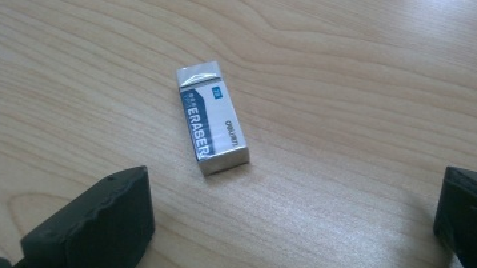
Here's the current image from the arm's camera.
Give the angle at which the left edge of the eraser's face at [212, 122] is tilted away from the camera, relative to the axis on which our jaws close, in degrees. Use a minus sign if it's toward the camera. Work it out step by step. Normal (right, down, forward): (-0.09, -0.51, -0.86)
Line between the fingertips: (1.00, 0.00, -0.09)
Result: 0
